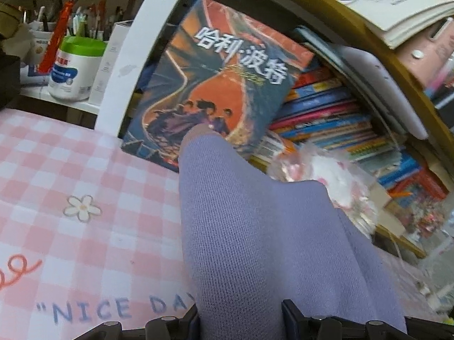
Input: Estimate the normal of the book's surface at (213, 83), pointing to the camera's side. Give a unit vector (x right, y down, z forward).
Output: (0.04, 0.28, -0.96)
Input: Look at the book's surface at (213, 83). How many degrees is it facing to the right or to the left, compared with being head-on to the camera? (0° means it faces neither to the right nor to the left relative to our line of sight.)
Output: 0°
